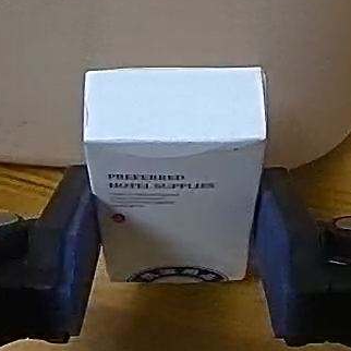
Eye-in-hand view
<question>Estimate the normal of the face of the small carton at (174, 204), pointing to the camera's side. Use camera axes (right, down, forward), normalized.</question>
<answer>(0.01, 0.79, -0.62)</answer>
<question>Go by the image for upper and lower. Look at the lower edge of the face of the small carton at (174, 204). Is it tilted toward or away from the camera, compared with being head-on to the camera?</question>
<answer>away from the camera</answer>
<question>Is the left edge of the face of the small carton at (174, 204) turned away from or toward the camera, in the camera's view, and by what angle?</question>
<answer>toward the camera by 1°</answer>
